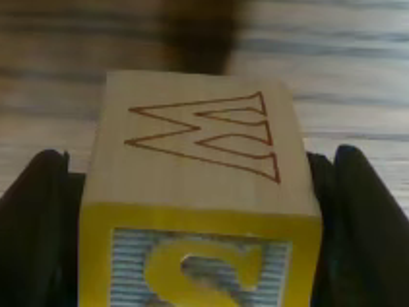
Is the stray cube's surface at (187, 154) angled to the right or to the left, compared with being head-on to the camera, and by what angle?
7 degrees right

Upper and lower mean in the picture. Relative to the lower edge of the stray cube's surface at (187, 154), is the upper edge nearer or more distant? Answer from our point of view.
more distant

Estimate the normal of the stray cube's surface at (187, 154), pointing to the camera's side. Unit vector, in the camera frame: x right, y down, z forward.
(0.10, -0.75, -0.66)

